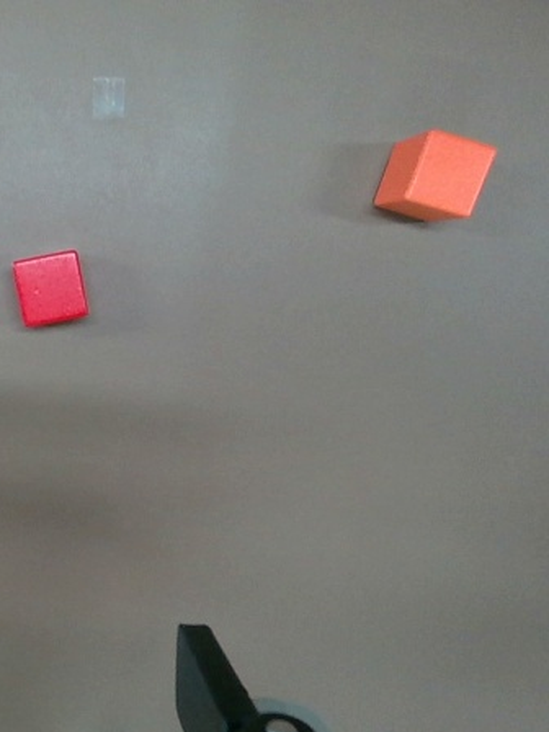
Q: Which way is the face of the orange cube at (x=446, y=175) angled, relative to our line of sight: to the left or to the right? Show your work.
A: Normal (right, down, forward): [0.33, 0.17, -0.93]
Result: Right.
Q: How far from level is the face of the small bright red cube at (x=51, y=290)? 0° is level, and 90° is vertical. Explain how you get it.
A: Normal (right, down, forward): [0.32, 0.17, -0.93]
Up: [0.32, 0.17, -0.93]
Result: 0°.
